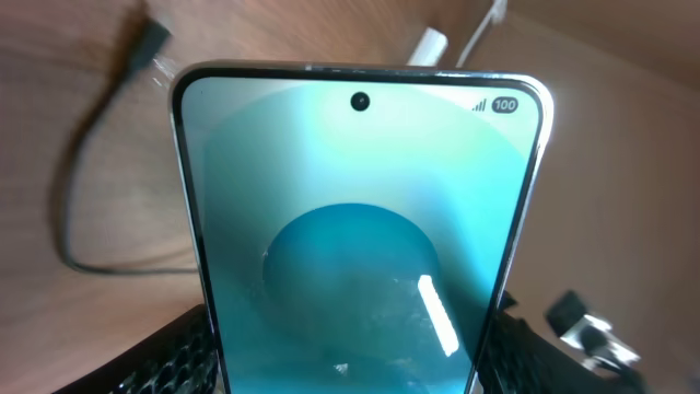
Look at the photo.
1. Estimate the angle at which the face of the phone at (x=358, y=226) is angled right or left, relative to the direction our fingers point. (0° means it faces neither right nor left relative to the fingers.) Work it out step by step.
Normal (right, down, forward): x=0.00, y=0.41, z=-0.91
Fingers: x=0.01, y=-0.44, z=0.90
Result: 0 degrees.
